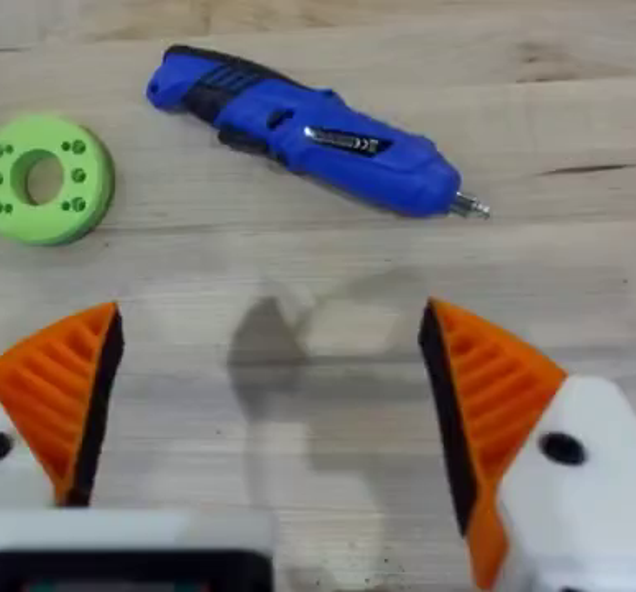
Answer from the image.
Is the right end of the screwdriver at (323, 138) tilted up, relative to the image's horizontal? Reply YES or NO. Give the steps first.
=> Ends: right (490, 213); left (156, 62)
Result: NO
